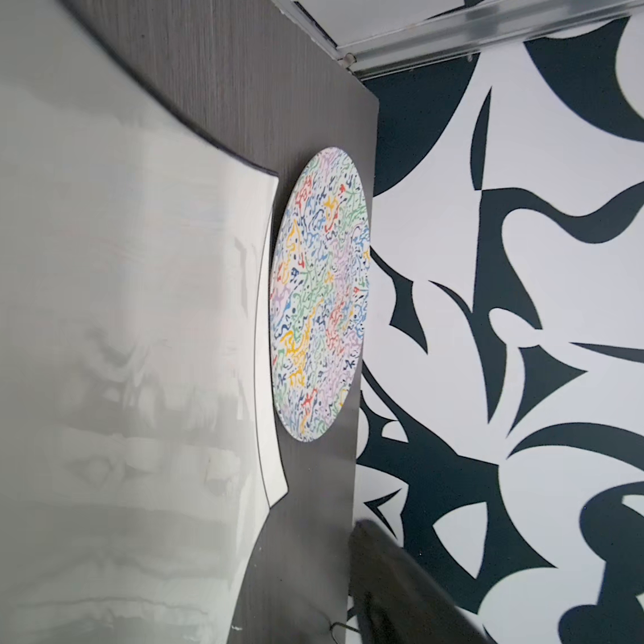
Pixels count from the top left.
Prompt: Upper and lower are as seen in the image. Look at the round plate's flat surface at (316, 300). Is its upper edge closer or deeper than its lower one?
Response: Closer.

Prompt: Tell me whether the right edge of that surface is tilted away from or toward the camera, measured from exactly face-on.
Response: Away.

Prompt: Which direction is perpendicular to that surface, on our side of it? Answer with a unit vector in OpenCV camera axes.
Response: (0.93, 0.12, -0.34)

